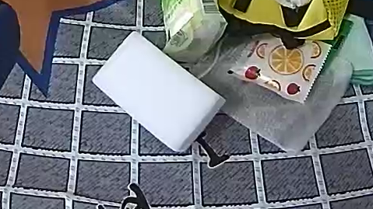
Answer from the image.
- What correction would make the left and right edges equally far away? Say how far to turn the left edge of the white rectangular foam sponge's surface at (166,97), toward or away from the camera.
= Turn it toward the camera by 16 deg
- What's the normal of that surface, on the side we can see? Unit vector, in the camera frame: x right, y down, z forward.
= x=-0.24, y=-0.09, z=-0.97
